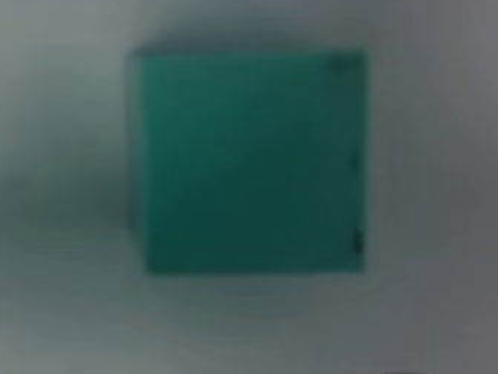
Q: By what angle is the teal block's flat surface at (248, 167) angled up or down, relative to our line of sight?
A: down by 3°
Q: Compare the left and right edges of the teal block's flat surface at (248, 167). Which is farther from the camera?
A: right
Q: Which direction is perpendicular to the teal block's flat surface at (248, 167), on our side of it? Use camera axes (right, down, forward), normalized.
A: (0.17, 0.07, -0.98)
